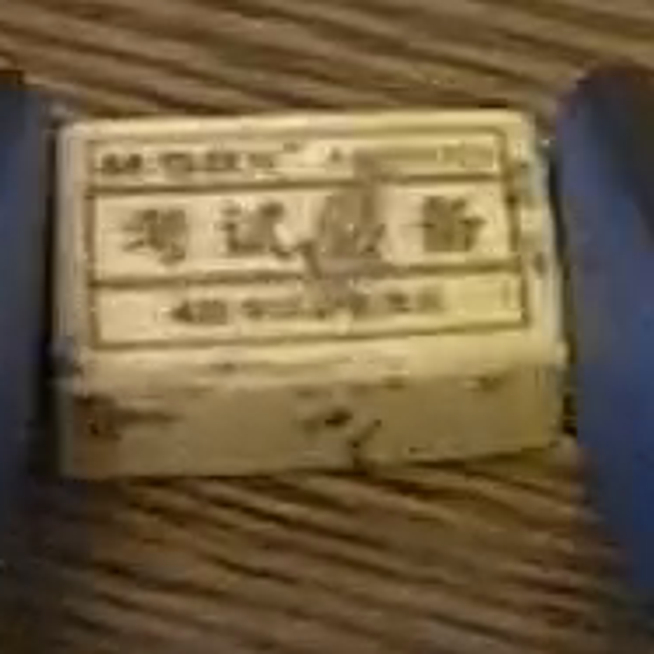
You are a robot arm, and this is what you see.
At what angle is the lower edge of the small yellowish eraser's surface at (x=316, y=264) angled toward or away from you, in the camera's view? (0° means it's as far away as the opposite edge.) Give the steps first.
Normal (right, down, forward): x=0.05, y=-0.66, z=-0.75
Result: toward by 42 degrees
